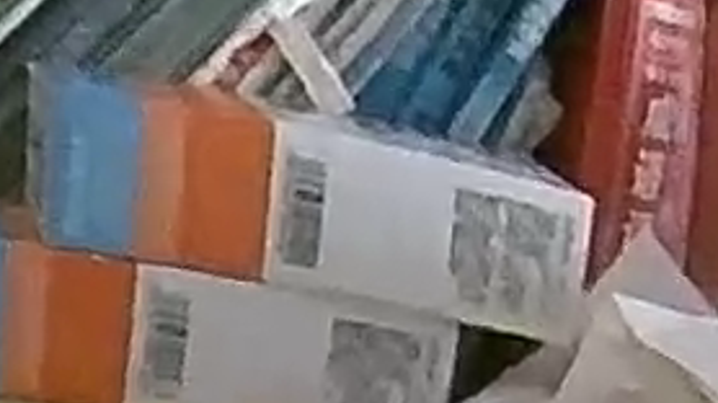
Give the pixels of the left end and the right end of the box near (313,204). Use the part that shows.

(33,150) and (587,275)

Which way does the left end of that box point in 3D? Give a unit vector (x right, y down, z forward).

(-0.95, -0.15, -0.27)

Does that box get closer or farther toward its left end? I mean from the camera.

Closer.

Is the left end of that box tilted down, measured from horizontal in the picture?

No.

